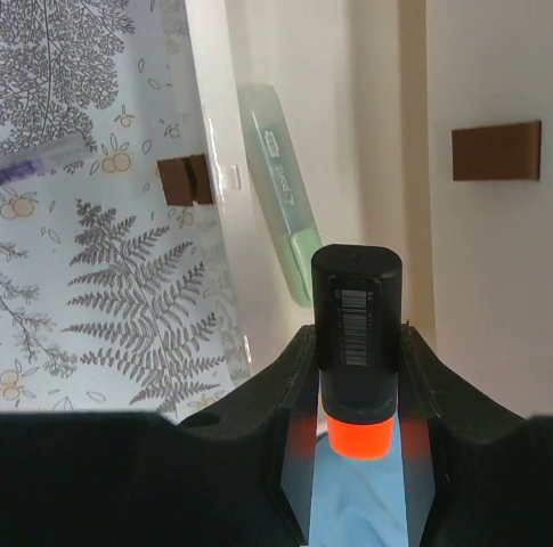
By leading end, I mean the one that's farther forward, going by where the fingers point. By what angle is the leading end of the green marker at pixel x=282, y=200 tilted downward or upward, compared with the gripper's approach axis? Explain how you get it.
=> Ends: upper x=254, y=83; lower x=308, y=307
Axis, lower to upper (right, down, forward): (-0.24, -0.95, -0.22)
Fingers: (0.13, -0.76, 0.64)
Result: Upward by 56°.
